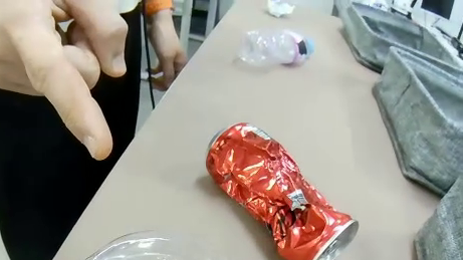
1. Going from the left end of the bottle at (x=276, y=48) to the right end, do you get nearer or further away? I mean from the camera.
further away
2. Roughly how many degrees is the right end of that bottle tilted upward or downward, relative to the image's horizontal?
down by 1 deg
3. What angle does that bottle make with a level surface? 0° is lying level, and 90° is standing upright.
1 deg
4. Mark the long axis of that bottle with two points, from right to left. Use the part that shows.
(x=313, y=49) and (x=238, y=47)
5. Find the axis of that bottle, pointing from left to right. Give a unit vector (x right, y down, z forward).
(0.82, -0.14, 0.55)
